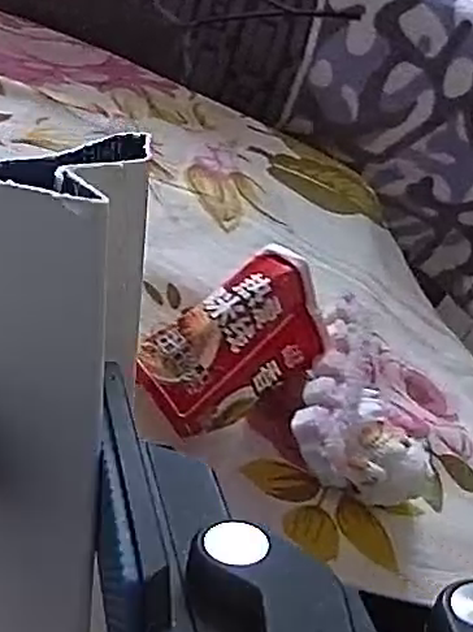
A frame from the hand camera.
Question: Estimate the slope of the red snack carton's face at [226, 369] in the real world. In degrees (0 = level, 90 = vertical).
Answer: 46°

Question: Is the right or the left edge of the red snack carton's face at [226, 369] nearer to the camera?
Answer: left

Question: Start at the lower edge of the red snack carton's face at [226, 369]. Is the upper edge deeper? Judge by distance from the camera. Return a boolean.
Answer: false

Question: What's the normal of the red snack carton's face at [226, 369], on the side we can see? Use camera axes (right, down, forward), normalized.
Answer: (0.55, 0.15, -0.82)

